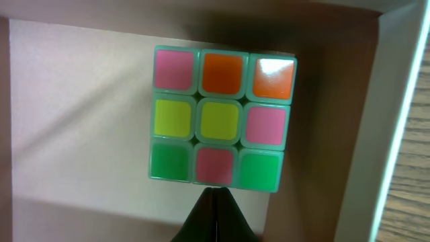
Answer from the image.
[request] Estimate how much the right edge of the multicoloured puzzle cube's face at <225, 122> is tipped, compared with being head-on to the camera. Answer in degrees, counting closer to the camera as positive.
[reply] 0
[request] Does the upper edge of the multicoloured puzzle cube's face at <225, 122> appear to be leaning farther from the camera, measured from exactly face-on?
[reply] no
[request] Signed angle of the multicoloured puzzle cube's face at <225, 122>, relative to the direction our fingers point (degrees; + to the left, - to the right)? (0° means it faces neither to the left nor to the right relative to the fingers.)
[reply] 2
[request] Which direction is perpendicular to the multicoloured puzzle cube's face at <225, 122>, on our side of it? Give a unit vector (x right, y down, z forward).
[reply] x=-0.04, y=0.15, z=-0.99
